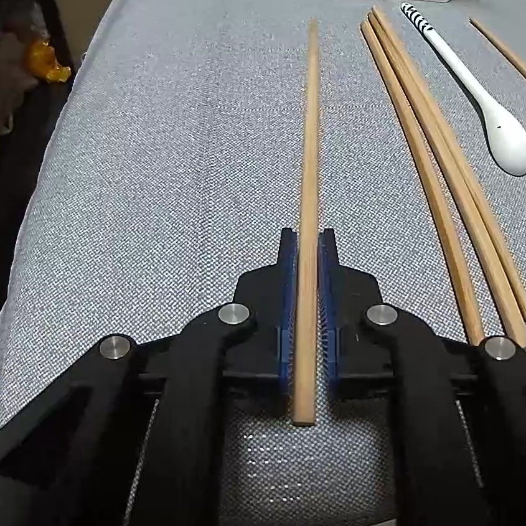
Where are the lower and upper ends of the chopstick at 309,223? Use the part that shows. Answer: 303,425 and 314,19
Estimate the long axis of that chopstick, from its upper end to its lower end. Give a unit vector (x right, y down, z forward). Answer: (-0.10, 0.86, -0.51)
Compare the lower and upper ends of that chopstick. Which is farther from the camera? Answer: upper
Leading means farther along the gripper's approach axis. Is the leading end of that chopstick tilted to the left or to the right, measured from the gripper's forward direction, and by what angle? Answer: right by 2°
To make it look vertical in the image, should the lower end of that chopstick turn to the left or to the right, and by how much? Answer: turn it right by 2°
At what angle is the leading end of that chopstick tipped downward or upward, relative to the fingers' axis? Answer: up by 26°
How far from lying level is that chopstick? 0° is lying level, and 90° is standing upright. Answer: 2°
